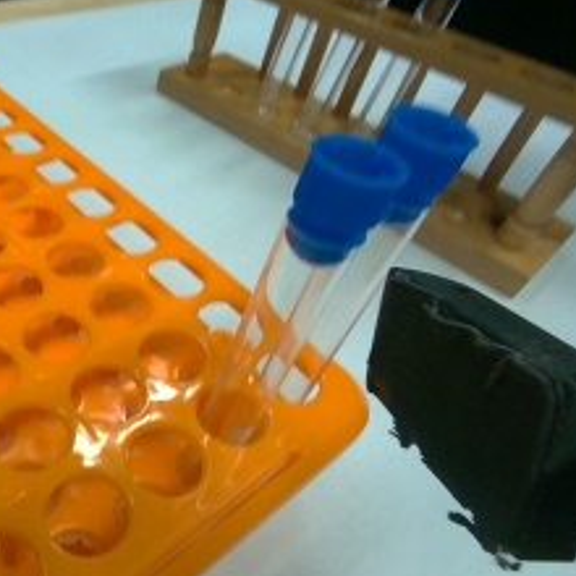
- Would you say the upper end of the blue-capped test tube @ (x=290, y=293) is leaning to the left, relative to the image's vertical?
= nope
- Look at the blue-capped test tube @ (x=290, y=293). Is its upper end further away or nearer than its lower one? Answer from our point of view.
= nearer
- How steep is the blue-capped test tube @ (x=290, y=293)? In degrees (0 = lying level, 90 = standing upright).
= 88°
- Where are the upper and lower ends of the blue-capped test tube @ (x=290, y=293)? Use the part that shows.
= (x=366, y=139) and (x=218, y=437)
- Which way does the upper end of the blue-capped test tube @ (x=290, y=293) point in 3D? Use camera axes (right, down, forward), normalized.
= (0.32, -0.68, -0.65)
